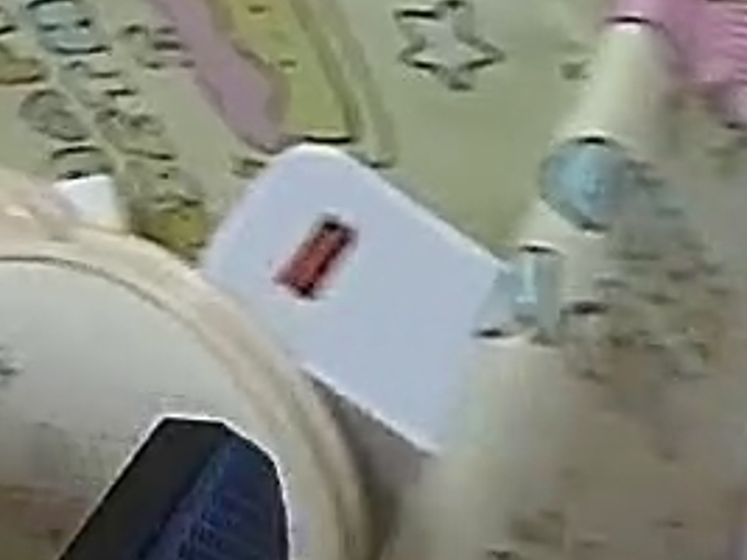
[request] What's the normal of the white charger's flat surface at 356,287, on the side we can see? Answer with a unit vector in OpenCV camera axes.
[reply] [0.14, -0.37, -0.92]
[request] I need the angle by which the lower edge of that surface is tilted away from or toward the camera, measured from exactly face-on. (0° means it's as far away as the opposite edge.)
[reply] 22° toward.
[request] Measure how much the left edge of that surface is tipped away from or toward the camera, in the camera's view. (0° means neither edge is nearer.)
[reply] 8° toward.
